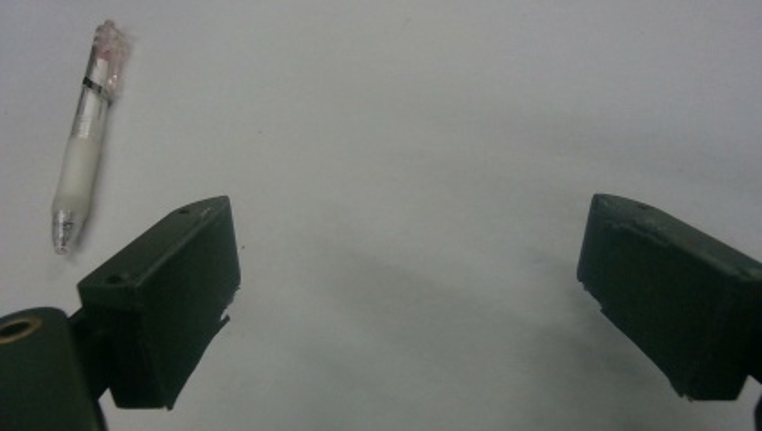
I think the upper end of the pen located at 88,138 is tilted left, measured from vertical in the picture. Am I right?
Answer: no
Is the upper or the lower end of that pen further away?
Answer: upper
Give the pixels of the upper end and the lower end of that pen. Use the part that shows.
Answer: 116,23 and 59,254
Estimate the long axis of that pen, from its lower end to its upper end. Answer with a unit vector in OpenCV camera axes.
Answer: (-0.22, -0.82, 0.52)
